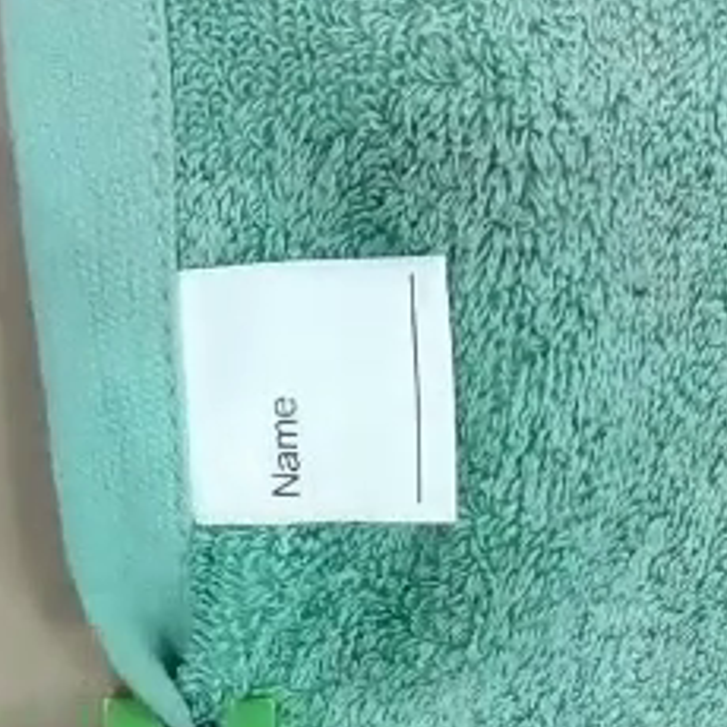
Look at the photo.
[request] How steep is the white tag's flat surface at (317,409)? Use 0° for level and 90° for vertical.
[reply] 2°.
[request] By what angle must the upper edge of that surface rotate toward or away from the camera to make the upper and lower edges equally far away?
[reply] Turn it 16° away from the camera.
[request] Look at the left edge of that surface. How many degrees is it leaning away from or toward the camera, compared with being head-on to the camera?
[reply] 11° toward.
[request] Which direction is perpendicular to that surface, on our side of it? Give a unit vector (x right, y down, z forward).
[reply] (0.22, 0.24, -0.95)
